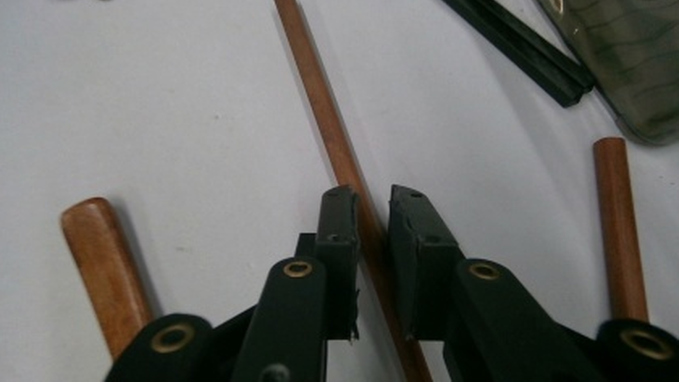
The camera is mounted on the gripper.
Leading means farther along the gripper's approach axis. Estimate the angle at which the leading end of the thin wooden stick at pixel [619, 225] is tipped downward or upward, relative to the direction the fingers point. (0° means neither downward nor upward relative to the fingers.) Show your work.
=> Ends: upper [608, 137]; lower [631, 319]
Axis, lower to upper (right, down, forward): (0.11, -0.95, 0.28)
Fingers: (-0.01, -0.32, 0.95)
Result: up by 55°
